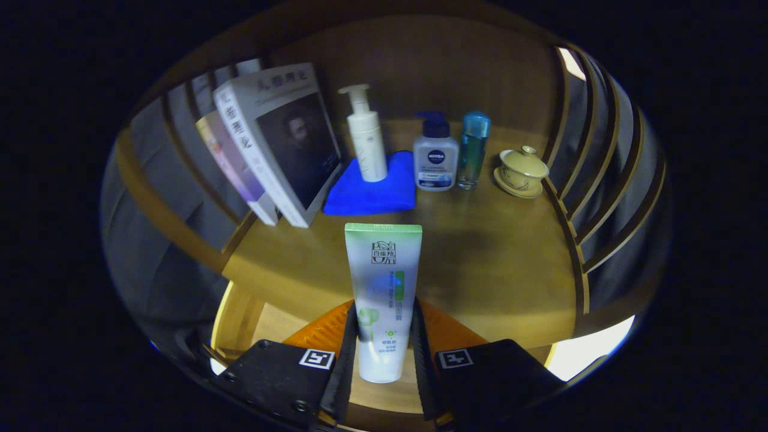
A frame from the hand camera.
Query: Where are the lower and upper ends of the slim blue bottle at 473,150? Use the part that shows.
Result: 465,190 and 477,111
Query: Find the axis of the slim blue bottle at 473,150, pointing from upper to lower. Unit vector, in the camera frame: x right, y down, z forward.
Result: (0.16, 0.61, 0.77)
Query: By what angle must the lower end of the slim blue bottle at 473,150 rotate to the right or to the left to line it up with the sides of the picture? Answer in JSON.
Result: {"turn": "right", "degrees": 9}
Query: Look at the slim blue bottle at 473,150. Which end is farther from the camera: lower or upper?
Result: lower
